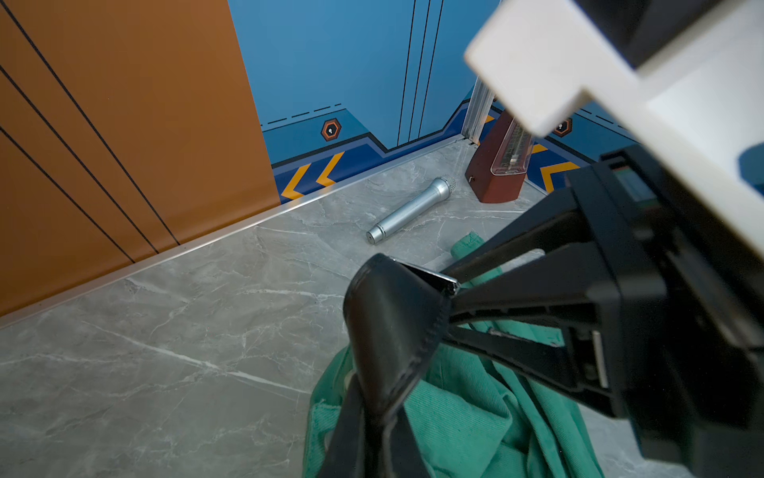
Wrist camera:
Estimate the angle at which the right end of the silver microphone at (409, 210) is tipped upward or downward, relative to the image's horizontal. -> 36° up
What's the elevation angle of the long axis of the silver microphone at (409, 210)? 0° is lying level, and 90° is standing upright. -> 4°
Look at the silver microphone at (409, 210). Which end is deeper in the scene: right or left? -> right
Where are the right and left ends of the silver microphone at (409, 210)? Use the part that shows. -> (455, 178) and (367, 241)
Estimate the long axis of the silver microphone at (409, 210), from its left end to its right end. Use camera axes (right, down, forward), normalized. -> (0.75, -0.51, 0.42)
